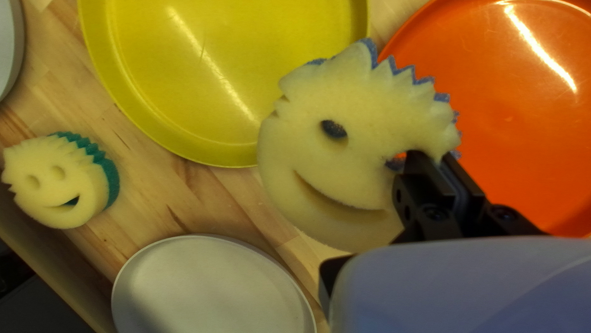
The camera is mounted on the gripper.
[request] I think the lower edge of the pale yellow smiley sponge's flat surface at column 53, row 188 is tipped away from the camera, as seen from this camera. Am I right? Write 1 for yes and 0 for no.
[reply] 1
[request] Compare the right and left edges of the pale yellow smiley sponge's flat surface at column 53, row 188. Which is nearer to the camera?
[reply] Right
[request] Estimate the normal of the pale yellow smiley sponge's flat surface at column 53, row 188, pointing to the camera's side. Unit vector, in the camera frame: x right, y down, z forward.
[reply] [-0.10, 0.31, -0.95]
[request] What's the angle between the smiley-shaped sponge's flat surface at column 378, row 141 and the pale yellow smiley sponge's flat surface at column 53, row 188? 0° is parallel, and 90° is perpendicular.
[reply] 16 degrees
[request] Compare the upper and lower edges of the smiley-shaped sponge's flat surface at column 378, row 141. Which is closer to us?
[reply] Upper
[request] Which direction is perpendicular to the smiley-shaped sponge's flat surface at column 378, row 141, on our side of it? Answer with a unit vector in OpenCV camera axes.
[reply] [-0.30, 0.47, -0.83]
